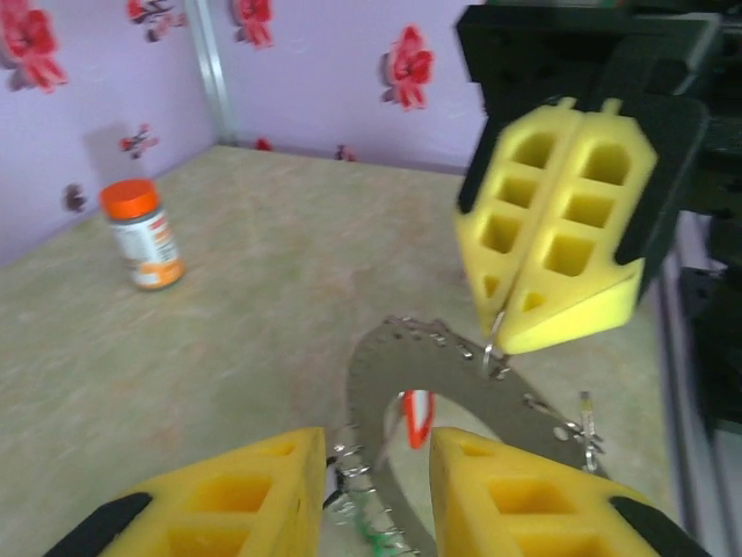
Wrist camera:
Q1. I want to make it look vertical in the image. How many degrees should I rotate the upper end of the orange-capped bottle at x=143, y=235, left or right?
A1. turn it 20 degrees right

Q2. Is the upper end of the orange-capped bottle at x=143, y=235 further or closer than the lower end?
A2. closer

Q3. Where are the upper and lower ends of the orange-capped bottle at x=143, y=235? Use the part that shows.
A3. x=123, y=180 and x=163, y=288

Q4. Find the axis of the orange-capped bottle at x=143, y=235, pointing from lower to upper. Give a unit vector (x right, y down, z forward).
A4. (-0.04, -0.82, -0.58)

